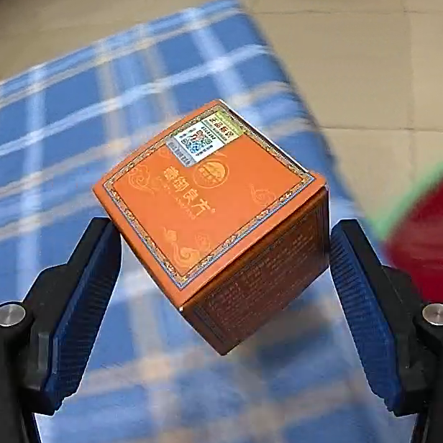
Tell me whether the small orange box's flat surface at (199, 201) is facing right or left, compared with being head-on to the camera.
left

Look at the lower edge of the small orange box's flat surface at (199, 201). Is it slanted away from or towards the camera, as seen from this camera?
towards the camera

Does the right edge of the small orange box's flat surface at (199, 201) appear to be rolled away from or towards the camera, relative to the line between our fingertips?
towards the camera

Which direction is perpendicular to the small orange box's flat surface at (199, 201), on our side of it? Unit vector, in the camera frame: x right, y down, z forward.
x=-0.23, y=-0.48, z=-0.85

